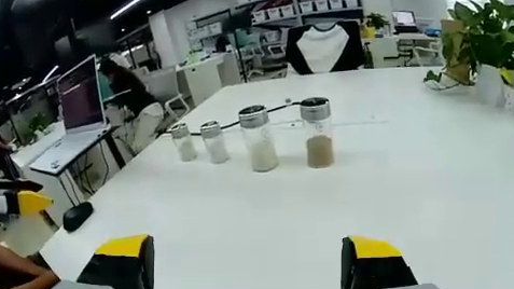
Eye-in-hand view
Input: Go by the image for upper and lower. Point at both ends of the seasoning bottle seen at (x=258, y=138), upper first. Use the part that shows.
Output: (x=250, y=106) and (x=266, y=171)
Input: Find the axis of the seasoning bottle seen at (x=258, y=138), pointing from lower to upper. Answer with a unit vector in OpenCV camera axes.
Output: (-0.22, -0.88, -0.43)
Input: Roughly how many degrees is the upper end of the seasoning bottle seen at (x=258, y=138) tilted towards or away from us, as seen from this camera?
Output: Towards us by 25°
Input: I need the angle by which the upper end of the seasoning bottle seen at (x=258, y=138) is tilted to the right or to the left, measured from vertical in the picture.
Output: To the left by 14°
